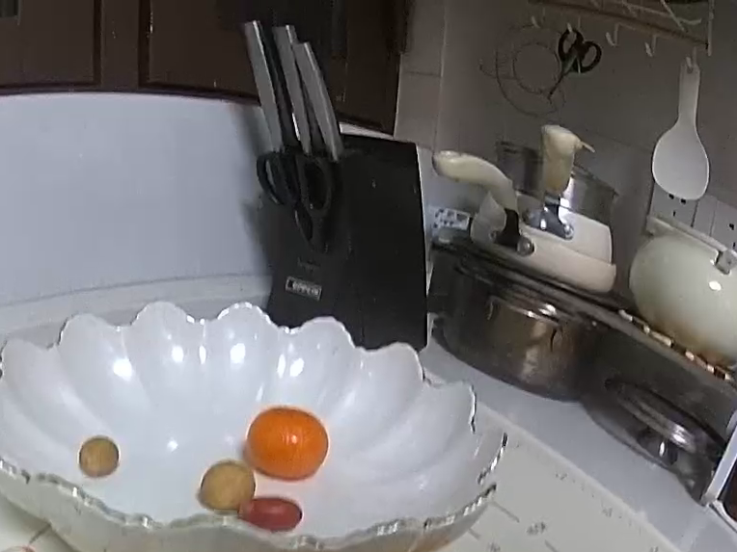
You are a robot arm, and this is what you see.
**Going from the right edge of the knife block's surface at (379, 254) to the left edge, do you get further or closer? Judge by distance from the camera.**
closer

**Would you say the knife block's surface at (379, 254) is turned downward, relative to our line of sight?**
yes

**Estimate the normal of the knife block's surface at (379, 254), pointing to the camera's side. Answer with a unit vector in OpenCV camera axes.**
(0.74, 0.25, -0.63)

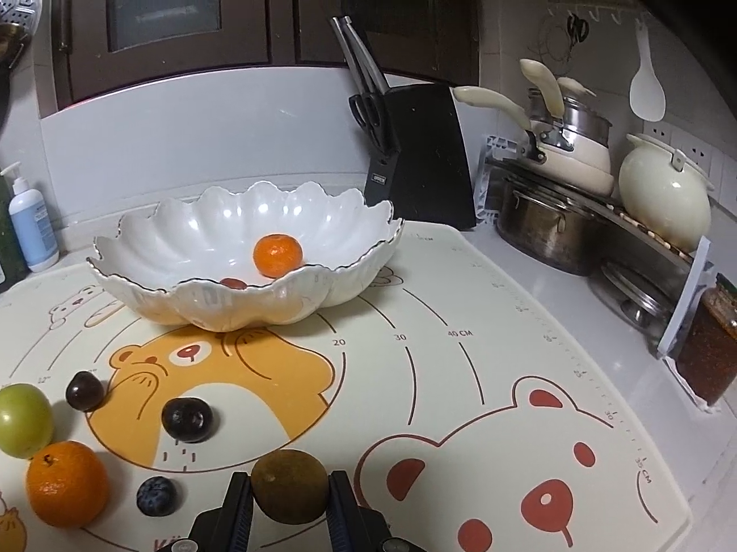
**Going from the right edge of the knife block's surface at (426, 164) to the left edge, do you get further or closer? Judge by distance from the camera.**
closer

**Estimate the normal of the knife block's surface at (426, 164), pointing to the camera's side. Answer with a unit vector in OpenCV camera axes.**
(0.34, 0.44, -0.83)

